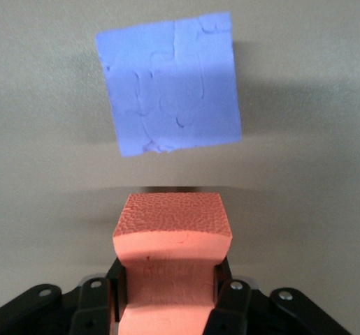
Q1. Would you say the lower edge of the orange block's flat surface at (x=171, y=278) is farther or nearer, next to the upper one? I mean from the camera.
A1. farther

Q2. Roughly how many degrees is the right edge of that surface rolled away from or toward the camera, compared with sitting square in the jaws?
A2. away by 2°

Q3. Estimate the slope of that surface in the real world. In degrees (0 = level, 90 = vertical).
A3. 3°

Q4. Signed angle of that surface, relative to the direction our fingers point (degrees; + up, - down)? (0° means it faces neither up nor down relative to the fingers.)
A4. -9

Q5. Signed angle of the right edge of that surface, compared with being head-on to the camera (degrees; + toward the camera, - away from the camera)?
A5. 1

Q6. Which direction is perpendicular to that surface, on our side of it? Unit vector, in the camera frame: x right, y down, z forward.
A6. (0.00, 0.22, -0.97)

